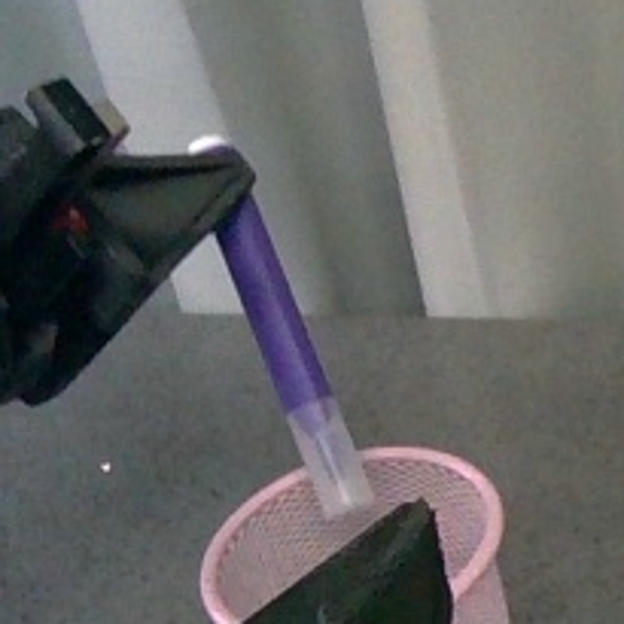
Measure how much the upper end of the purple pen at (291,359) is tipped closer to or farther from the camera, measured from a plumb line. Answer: 15 deg farther from the camera
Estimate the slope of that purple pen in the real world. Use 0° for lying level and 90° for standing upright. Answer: 75 deg
